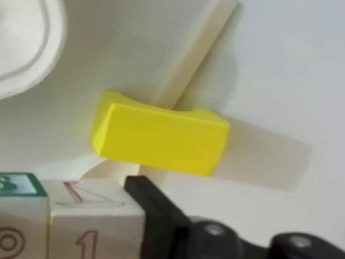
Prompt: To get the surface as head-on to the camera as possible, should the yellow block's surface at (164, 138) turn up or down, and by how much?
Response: Turn it 18 degrees up

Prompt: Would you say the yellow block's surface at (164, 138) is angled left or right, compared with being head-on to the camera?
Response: Right

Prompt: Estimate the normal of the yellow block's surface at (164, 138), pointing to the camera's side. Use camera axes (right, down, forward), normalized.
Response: x=0.26, y=0.28, z=-0.92

